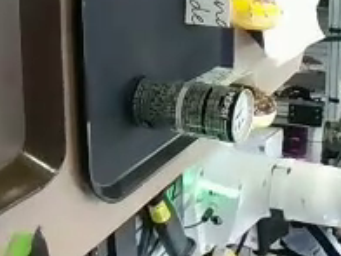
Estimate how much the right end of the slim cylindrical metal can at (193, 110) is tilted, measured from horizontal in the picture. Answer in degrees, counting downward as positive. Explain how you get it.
Ends: right (253, 118); left (132, 101)
Result: 8
